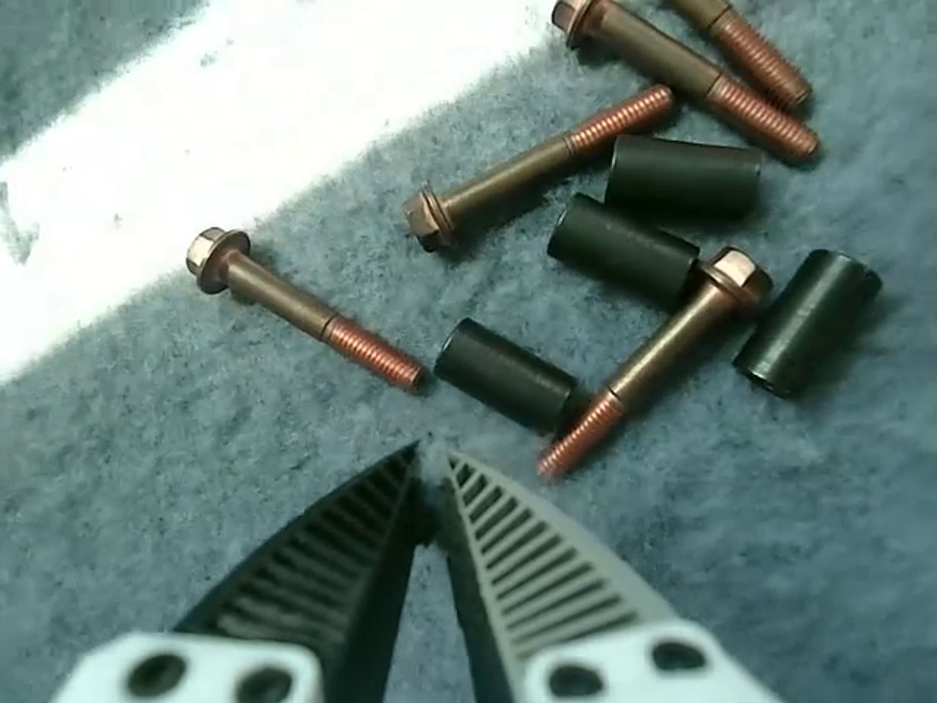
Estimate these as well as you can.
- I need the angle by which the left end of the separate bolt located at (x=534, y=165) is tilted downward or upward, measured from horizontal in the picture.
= 28° down
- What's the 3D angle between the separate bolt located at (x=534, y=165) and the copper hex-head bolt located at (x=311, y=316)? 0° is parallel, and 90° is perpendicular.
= 56°
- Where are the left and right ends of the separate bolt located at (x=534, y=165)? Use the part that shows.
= (x=410, y=230) and (x=671, y=93)
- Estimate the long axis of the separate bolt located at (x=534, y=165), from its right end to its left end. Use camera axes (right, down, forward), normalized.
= [-0.89, 0.45, 0.08]
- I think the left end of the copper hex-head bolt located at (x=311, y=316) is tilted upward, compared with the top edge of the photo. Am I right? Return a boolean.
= true
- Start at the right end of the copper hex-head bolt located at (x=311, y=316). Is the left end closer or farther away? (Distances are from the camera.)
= farther away
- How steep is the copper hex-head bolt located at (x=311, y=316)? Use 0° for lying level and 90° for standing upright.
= 4°
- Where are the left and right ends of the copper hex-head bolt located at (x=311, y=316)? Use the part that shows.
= (x=190, y=245) and (x=421, y=381)
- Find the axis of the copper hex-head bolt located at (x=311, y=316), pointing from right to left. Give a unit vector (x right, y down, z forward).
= [-0.86, -0.50, 0.14]
